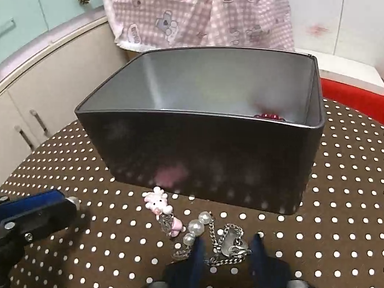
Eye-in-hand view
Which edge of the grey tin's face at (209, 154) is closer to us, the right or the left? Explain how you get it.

Normal (right, down, forward): x=-0.35, y=0.66, z=-0.66
Result: right

